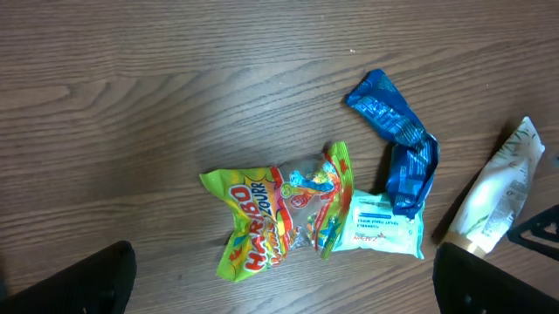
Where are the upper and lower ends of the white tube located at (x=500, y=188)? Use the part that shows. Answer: (x=535, y=119) and (x=468, y=252)
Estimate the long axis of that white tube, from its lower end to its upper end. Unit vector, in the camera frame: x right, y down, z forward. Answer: x=0.58, y=-0.79, z=0.21
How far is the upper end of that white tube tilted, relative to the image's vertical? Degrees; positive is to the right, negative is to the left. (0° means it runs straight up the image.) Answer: 27
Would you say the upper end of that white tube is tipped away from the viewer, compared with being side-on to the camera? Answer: Yep.
